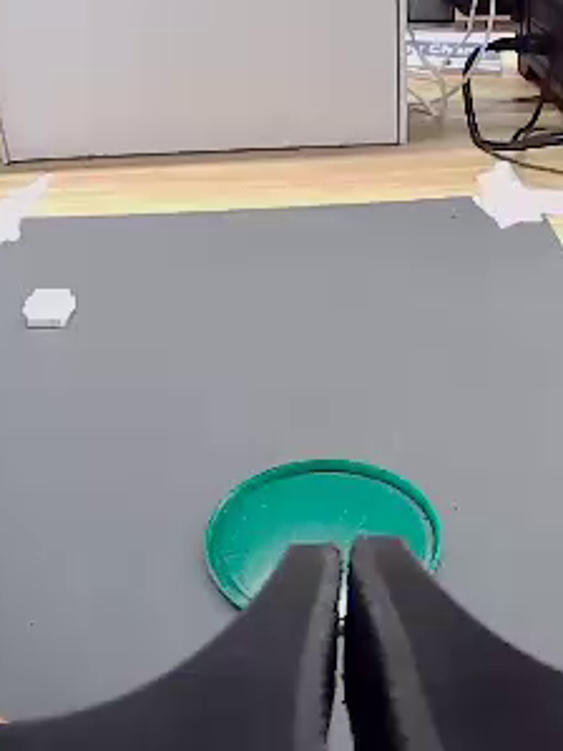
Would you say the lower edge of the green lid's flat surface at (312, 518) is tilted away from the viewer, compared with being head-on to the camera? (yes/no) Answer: No
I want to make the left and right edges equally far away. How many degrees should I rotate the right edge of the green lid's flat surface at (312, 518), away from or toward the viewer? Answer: Turn it 6 degrees away from the viewer
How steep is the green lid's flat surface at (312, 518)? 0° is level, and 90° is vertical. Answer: 2 degrees
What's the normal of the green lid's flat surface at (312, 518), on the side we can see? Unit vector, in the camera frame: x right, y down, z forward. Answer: [-0.11, -0.72, -0.68]
